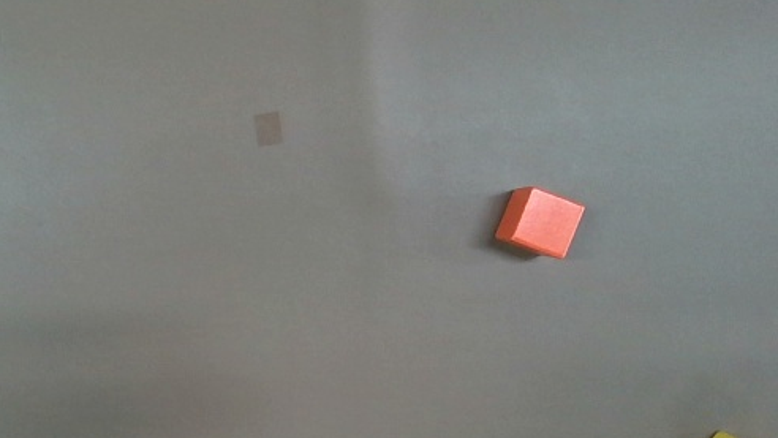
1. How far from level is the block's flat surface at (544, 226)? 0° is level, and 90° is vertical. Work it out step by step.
Normal (right, down, forward): (0.20, -0.06, -0.98)
Up: (0.15, 0.02, -0.99)
Result: 6°
